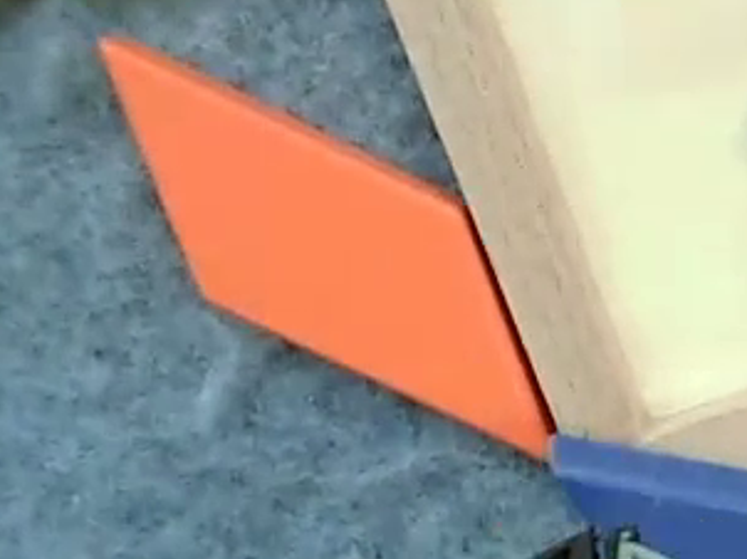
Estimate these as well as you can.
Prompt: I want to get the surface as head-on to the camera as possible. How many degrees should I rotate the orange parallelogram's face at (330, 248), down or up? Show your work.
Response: Normal (right, down, forward): x=-0.31, y=0.14, z=-0.94
Result: turn it 7° up

